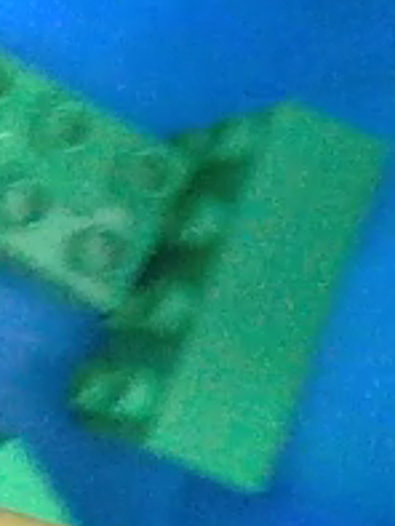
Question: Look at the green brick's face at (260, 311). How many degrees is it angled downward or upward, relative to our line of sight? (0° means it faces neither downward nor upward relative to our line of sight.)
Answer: 2° up

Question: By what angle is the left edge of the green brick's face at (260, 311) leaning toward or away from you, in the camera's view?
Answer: 27° toward

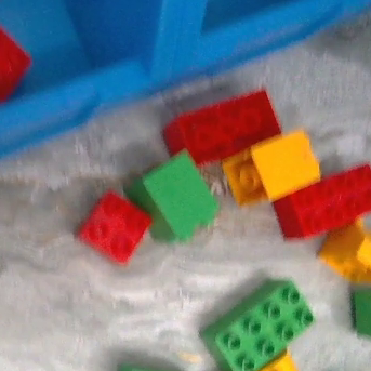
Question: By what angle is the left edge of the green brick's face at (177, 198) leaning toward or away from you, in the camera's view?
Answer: 26° toward

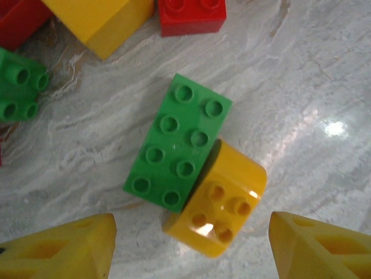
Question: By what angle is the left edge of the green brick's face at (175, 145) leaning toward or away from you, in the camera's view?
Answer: 2° toward

